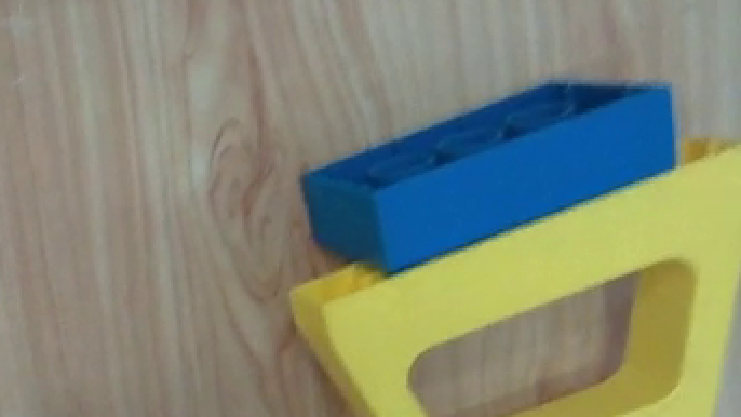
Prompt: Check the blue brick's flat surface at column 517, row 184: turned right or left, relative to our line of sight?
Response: right

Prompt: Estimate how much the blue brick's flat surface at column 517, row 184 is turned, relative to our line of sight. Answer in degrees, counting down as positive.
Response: 7

